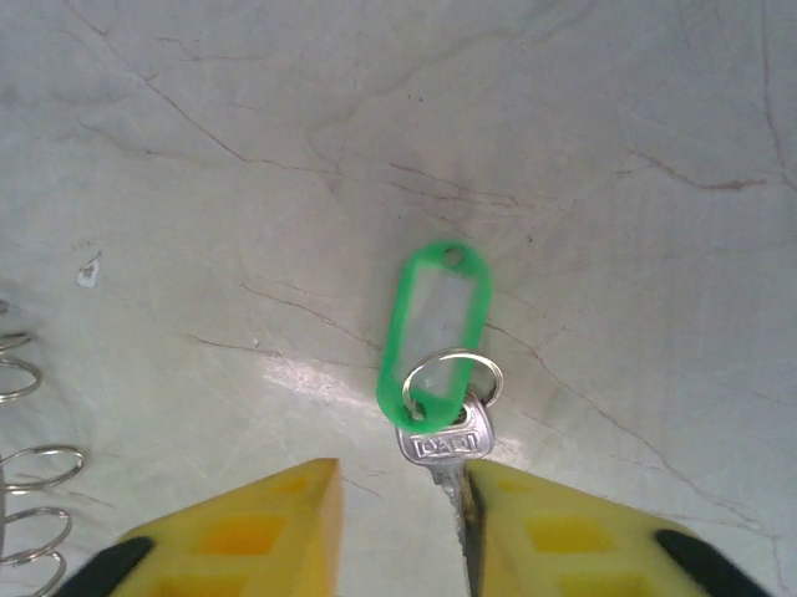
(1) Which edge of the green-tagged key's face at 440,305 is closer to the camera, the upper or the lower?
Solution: the upper edge
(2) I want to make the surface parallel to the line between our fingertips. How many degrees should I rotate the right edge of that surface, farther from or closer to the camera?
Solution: turn it 7 degrees farther from the camera
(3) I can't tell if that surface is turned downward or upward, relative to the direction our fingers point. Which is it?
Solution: upward
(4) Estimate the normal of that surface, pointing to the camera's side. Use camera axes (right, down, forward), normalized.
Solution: x=-0.12, y=0.21, z=-0.97
